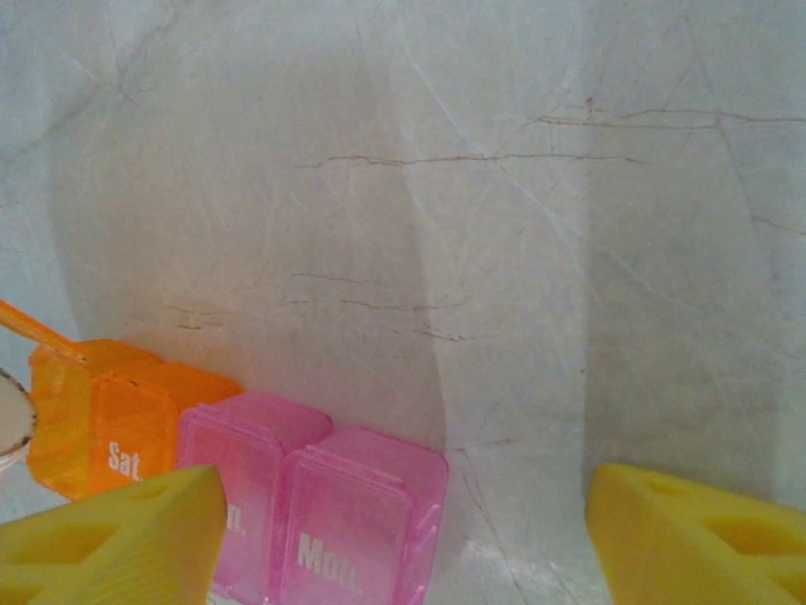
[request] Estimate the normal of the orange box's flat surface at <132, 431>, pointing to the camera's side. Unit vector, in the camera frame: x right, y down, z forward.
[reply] [-0.41, 0.02, -0.91]
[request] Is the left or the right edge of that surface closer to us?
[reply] Right.
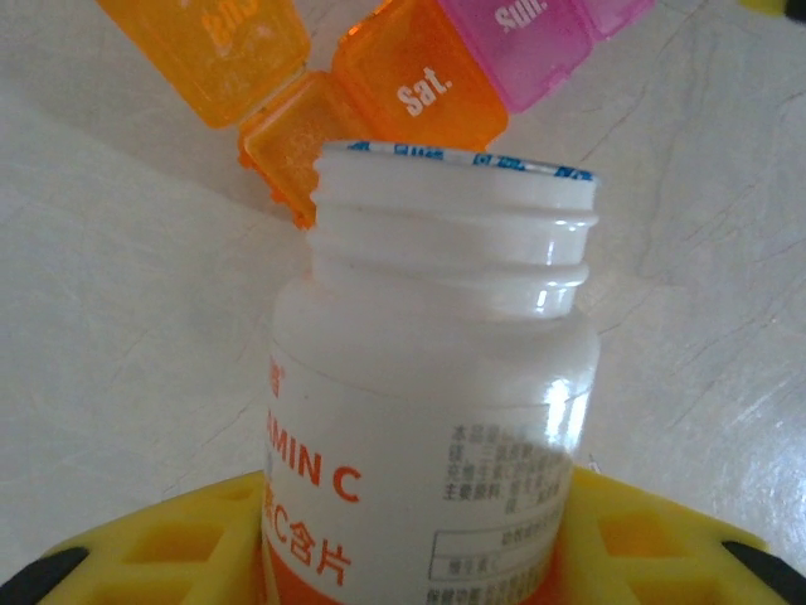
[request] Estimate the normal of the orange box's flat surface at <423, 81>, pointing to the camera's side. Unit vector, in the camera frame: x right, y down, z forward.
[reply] [0.24, 0.17, -0.96]
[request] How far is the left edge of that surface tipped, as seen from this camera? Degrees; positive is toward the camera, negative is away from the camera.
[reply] 17
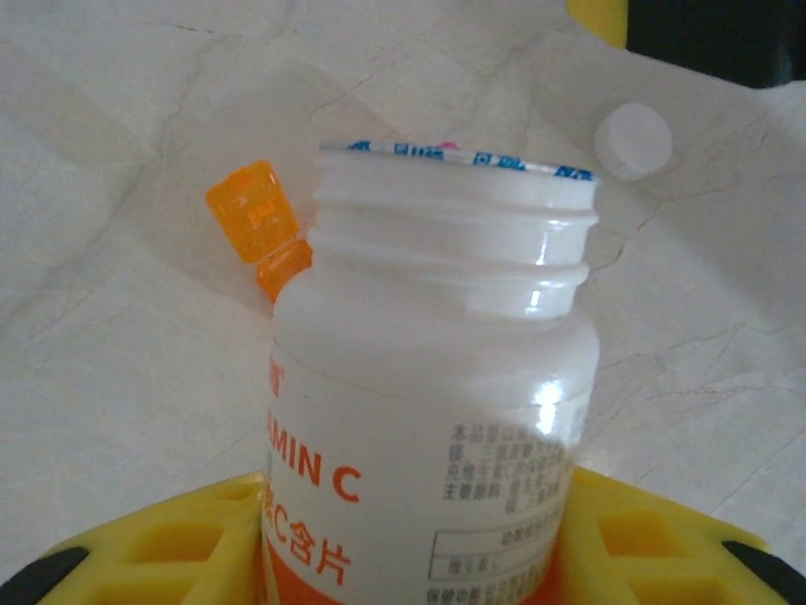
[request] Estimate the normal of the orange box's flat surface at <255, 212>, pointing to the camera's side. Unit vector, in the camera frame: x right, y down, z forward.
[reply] [0.62, 0.53, -0.58]
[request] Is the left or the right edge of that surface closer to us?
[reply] Left.
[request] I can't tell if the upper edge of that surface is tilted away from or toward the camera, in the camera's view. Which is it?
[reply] Toward.
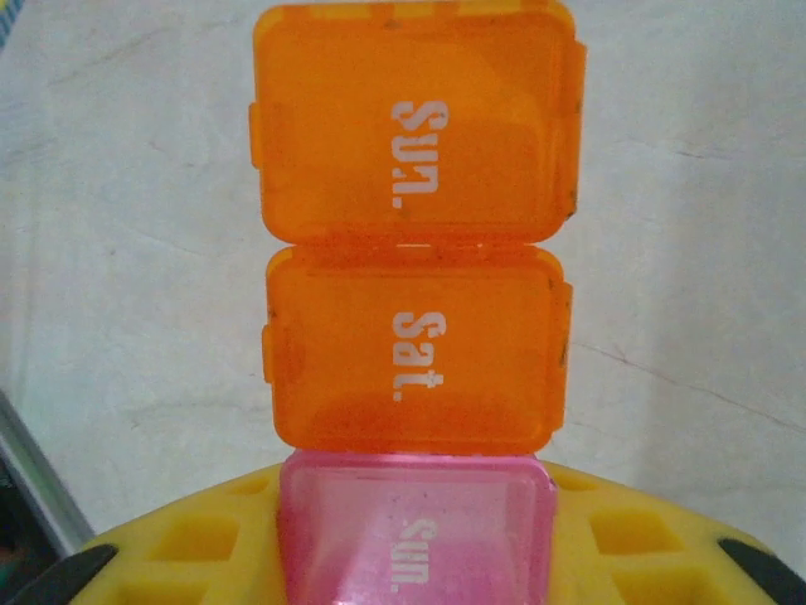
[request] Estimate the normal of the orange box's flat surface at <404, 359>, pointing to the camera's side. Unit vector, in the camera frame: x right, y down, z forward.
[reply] [-0.04, 0.17, -0.98]
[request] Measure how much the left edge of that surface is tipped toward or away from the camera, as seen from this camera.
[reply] 2° away.
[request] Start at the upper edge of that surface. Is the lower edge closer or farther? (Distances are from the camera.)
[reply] Farther.
